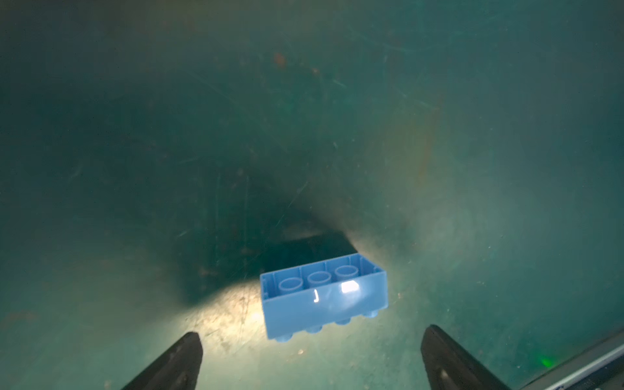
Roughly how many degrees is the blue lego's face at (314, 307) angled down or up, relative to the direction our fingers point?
up by 22°
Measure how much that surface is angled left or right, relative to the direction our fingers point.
right by 11°
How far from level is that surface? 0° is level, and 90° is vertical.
4°
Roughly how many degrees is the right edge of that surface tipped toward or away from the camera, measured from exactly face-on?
away by 15°
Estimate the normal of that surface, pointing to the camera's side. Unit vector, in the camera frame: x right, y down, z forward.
(0.22, 0.00, -0.98)
